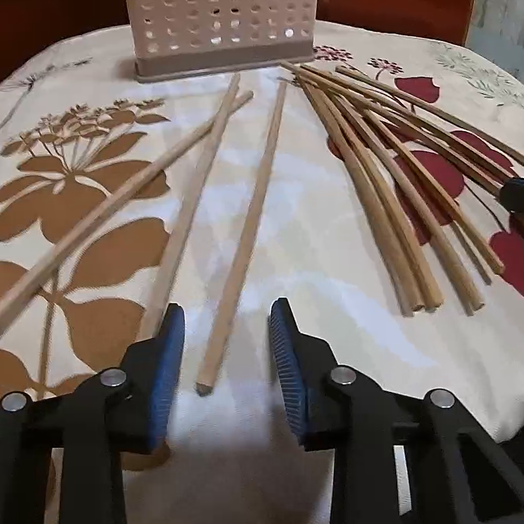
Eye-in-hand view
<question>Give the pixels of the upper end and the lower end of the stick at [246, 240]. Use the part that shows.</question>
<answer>[286, 83] and [202, 396]</answer>
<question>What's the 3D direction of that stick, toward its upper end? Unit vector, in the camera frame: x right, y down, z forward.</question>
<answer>x=0.17, y=-0.79, z=0.59</answer>
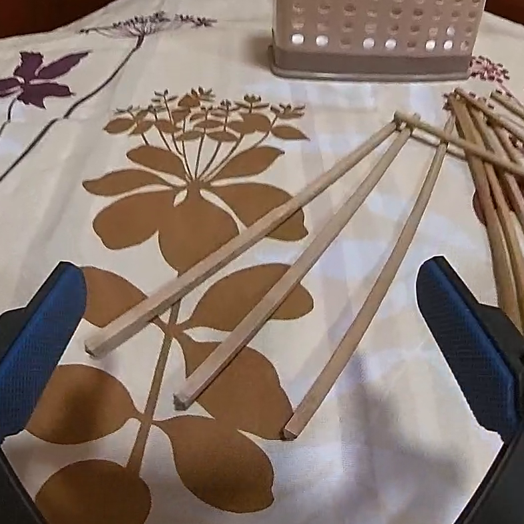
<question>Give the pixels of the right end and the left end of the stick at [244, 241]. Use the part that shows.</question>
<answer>[397, 122] and [86, 350]</answer>
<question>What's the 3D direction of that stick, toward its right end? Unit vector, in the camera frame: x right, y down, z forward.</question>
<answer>x=0.72, y=-0.57, z=0.41</answer>
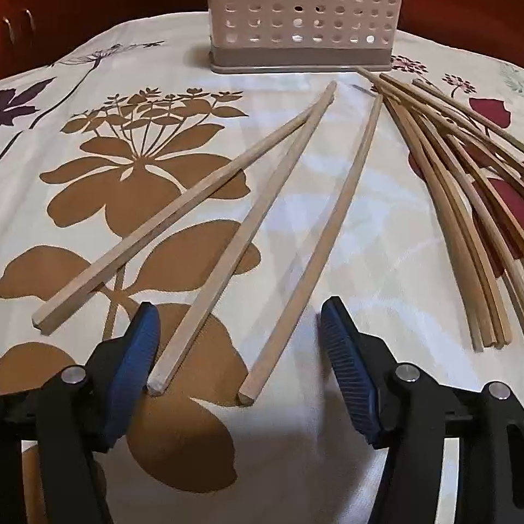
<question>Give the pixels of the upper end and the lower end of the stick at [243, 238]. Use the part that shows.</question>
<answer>[335, 82] and [148, 393]</answer>
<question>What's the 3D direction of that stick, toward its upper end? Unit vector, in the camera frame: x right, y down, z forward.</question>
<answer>x=0.39, y=-0.74, z=0.55</answer>
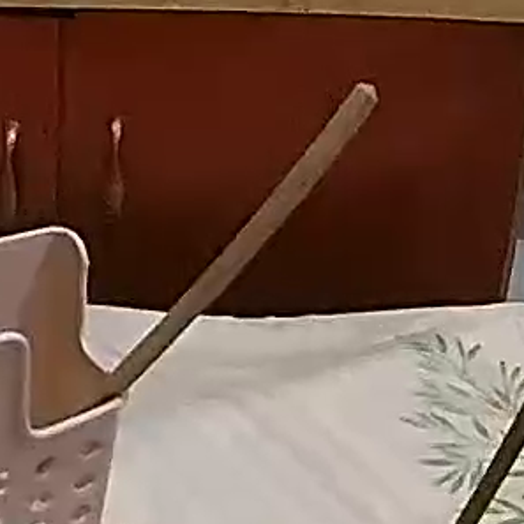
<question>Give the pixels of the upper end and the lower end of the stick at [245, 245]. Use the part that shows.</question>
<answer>[374, 88] and [105, 395]</answer>
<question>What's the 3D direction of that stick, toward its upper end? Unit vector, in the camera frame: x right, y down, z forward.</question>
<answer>x=0.66, y=-0.70, z=-0.27</answer>
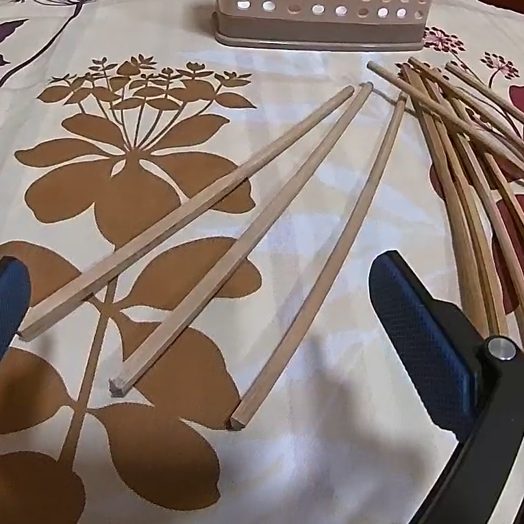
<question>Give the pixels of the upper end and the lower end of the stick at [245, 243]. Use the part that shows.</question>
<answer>[370, 83] and [108, 391]</answer>
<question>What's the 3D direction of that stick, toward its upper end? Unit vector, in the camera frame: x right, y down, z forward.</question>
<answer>x=0.53, y=-0.68, z=0.50</answer>
